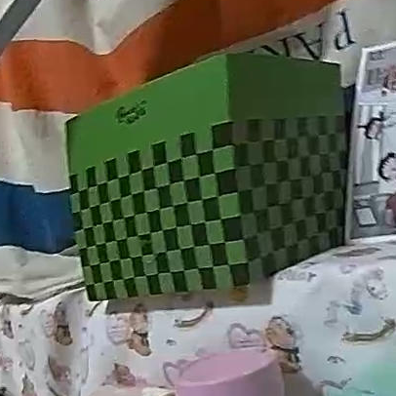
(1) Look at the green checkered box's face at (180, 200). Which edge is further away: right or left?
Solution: Left
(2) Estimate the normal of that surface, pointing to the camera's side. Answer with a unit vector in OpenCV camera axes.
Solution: (-0.68, 0.14, -0.72)
